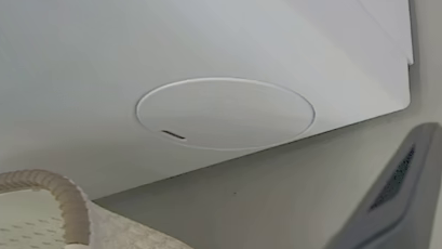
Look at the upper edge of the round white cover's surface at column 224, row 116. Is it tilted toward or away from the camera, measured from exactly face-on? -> toward
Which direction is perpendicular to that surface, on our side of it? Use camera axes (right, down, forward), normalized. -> (-0.06, 0.90, -0.42)
